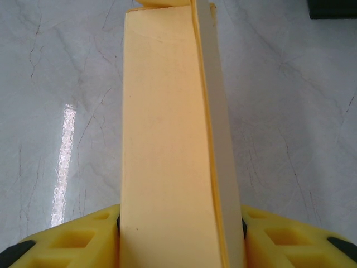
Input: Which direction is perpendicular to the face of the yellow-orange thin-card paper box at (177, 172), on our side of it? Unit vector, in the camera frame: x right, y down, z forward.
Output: [-0.21, -0.31, -0.93]
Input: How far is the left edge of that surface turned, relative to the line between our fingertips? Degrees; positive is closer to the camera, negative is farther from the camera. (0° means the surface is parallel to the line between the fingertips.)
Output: -12
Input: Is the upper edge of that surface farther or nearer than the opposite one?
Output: Farther
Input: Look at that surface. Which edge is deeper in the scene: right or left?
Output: Left
